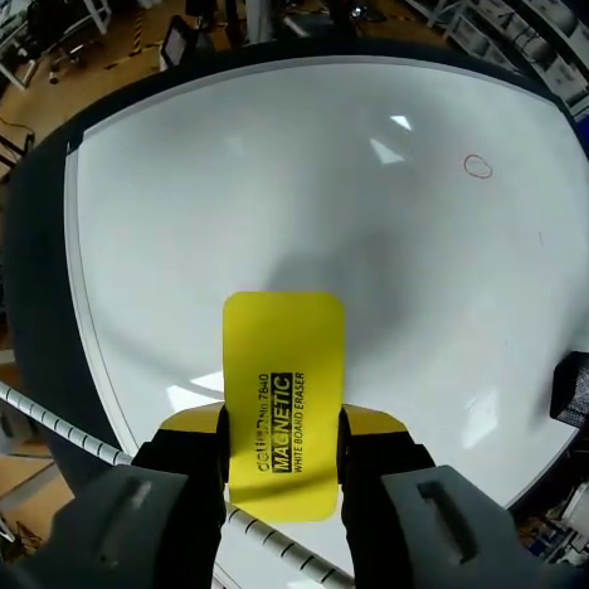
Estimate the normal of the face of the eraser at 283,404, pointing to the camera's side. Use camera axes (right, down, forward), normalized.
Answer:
(0.05, -0.13, -0.99)
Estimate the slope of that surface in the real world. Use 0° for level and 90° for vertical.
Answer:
5°.
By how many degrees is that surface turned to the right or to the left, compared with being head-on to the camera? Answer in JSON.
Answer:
{"direction": "right", "degrees": 1}
